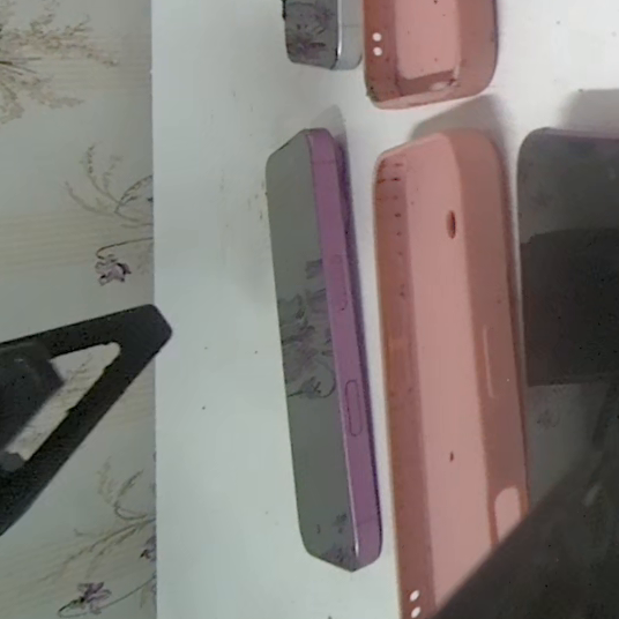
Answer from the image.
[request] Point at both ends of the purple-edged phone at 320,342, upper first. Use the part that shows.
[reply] 299,130 and 344,573
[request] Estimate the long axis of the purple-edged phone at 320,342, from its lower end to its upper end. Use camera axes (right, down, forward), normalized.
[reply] (-0.17, -0.99, 0.00)
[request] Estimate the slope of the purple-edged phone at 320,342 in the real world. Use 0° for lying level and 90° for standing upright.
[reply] 1 degree
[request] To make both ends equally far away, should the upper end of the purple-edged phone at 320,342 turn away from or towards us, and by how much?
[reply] turn it 2 degrees away from us
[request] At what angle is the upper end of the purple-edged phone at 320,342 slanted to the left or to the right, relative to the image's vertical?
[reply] 6 degrees to the left
